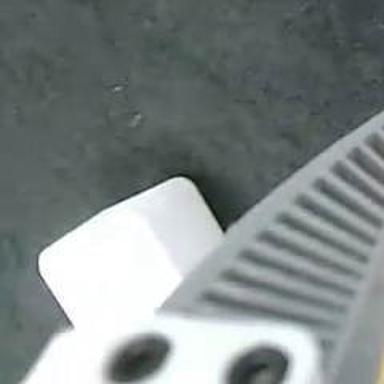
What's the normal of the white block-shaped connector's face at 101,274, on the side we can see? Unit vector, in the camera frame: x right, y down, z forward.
x=-0.49, y=0.44, z=-0.75

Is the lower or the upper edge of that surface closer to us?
the upper edge

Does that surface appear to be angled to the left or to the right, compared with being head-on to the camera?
to the left

